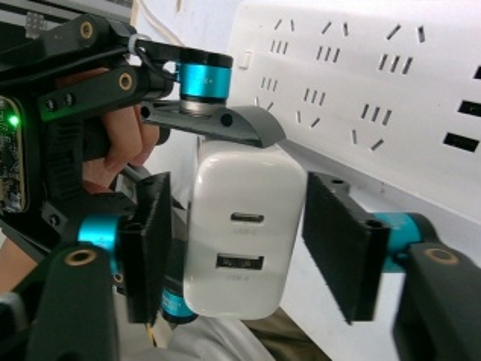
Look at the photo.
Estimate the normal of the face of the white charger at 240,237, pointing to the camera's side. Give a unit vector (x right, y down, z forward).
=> [-0.01, 0.33, -0.95]
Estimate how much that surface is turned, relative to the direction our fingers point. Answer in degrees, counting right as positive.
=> -6
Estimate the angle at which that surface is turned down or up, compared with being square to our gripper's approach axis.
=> down by 1 degree
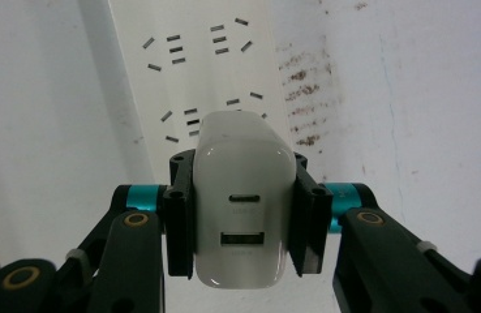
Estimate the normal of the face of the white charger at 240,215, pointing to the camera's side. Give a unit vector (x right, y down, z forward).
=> [0.12, 0.28, -0.95]
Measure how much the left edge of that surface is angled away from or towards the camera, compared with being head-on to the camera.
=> towards the camera by 8 degrees
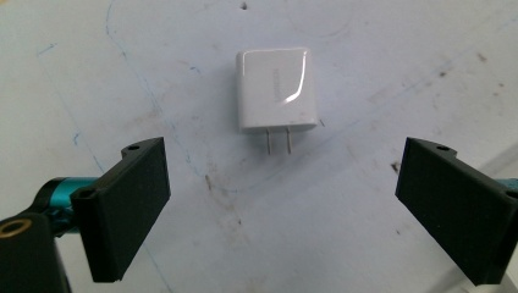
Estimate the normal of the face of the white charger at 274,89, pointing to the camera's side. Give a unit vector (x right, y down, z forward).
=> [0.00, -0.11, -0.99]
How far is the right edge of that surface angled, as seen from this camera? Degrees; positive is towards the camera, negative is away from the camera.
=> -3
